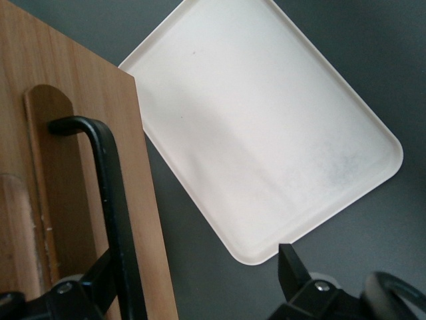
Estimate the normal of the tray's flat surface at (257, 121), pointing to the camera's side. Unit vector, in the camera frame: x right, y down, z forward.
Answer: x=-0.27, y=0.01, z=-0.96
